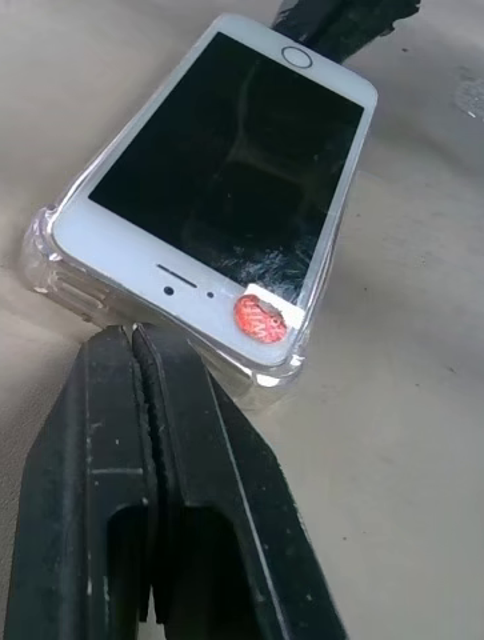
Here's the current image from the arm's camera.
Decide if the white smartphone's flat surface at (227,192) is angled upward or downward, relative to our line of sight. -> Up
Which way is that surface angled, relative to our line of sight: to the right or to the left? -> Right
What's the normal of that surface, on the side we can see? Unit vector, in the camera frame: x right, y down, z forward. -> x=0.45, y=-0.49, z=-0.75
